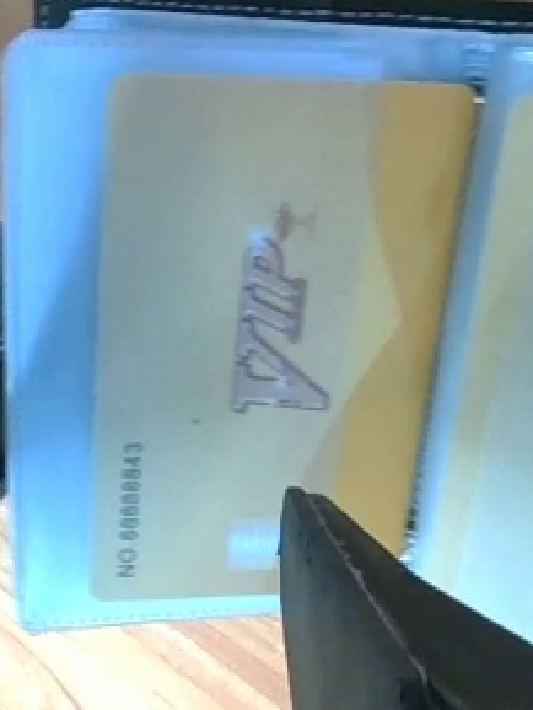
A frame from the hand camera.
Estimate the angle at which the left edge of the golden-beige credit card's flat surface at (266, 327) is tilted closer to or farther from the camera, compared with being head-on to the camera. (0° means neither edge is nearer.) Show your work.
Normal (right, down, forward): (0.25, 0.36, -0.90)
Result: 16° closer to the camera
